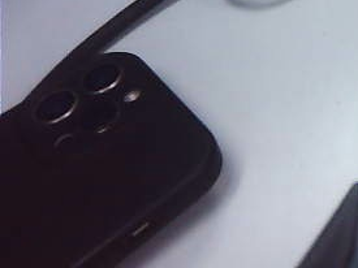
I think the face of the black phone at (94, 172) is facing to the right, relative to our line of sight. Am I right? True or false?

false

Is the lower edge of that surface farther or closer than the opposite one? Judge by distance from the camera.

closer

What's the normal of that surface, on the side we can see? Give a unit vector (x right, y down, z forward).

(-0.21, -0.62, -0.76)

